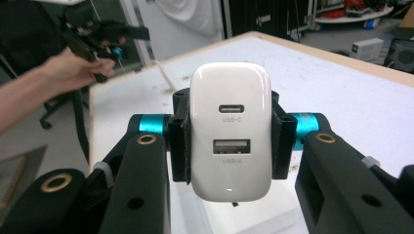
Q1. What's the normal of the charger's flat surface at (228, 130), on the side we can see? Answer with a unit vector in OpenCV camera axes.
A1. (-0.06, 0.01, -1.00)

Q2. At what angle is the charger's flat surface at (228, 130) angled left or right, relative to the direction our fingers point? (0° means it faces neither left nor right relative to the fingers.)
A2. left by 4°

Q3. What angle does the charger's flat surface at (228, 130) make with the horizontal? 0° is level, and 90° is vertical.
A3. 55°

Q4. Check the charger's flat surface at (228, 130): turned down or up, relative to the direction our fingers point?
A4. up

